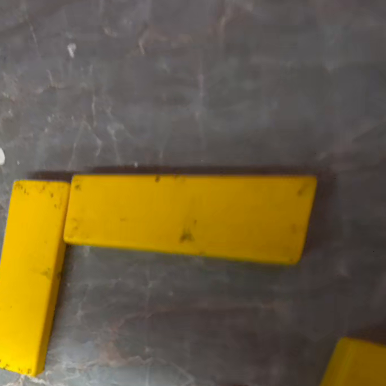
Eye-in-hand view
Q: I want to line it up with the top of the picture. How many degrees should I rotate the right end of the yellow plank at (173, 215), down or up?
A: Turn it 4 deg up.
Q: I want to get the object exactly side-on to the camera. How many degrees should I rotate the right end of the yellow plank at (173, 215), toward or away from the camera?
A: Turn it 3 deg away from the camera.
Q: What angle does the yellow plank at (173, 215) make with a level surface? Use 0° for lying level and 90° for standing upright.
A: 1 deg.
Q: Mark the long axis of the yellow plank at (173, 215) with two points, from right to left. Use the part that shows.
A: (309, 223) and (67, 208)
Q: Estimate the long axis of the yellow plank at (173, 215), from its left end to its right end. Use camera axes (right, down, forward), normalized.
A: x=0.99, y=0.12, z=-0.03
